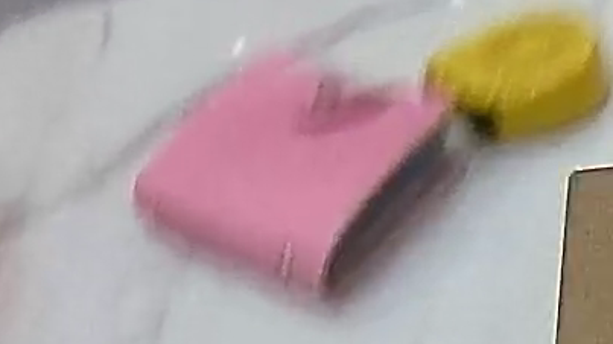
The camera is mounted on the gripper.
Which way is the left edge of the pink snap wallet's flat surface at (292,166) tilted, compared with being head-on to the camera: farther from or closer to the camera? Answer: farther
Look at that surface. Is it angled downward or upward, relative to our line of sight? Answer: up
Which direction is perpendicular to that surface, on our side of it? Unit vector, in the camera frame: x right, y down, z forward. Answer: [-0.40, -0.72, -0.56]
